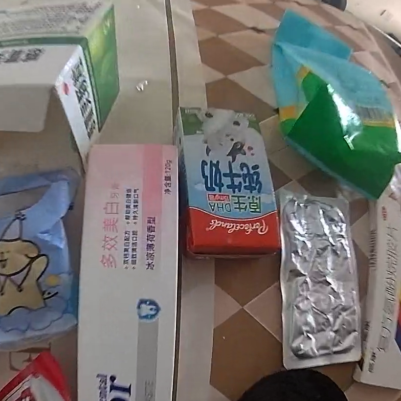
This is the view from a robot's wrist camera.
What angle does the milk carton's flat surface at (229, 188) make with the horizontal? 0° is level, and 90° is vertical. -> 1 degree.
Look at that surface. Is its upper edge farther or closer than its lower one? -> Farther.
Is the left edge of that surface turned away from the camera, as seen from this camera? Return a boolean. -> False
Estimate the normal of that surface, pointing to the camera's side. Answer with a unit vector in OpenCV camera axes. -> x=0.22, y=-0.36, z=-0.91
